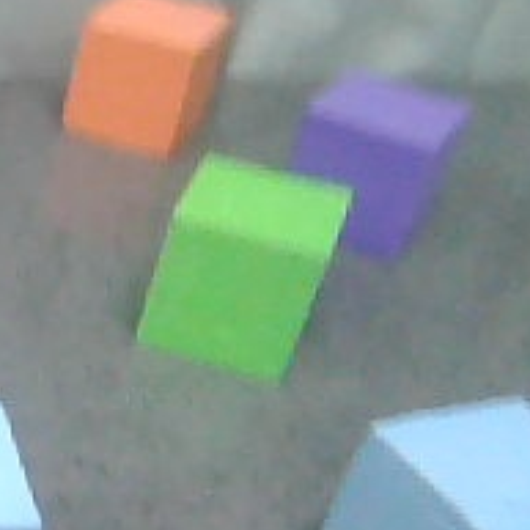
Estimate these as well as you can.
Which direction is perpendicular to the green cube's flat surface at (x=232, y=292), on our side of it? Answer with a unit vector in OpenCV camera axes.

x=-0.15, y=0.45, z=-0.88

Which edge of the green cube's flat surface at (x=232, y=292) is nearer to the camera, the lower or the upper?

upper

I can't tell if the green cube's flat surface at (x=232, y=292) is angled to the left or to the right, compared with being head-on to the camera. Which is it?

left

